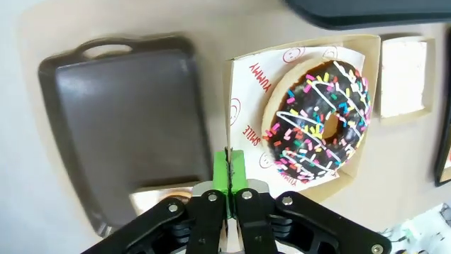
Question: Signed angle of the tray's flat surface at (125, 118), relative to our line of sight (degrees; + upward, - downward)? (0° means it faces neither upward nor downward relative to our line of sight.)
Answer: -22

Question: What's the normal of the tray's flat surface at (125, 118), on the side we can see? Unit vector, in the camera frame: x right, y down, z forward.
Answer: x=0.00, y=0.38, z=-0.93

